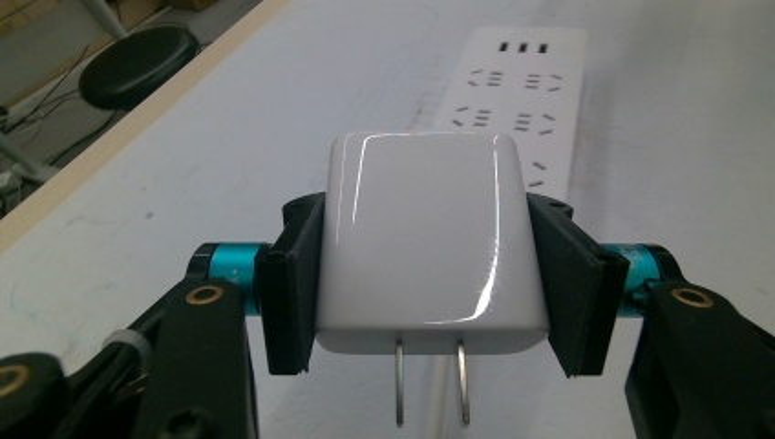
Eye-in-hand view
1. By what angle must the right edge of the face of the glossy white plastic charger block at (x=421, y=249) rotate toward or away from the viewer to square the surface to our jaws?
Turn it 2° away from the viewer
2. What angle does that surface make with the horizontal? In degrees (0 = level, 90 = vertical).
13°
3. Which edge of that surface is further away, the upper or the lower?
Upper
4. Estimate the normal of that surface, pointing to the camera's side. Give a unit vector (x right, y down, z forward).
(-0.03, -0.45, -0.89)
